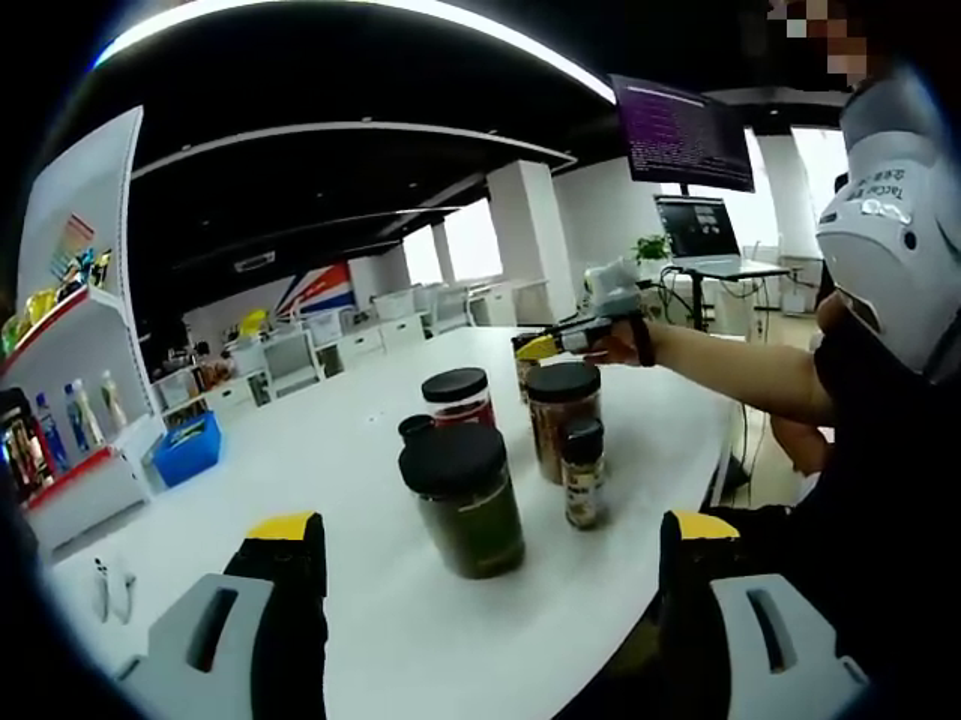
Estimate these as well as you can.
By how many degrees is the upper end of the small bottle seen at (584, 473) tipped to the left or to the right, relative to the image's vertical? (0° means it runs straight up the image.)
3 degrees to the left.
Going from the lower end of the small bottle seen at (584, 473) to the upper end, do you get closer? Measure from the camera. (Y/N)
Y
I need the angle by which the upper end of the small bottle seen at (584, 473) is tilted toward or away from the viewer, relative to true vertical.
1 degree away from the viewer.
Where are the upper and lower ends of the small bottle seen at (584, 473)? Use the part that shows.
(580, 417) and (587, 529)
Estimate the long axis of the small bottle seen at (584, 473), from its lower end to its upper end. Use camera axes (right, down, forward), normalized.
(-0.20, -0.95, -0.25)
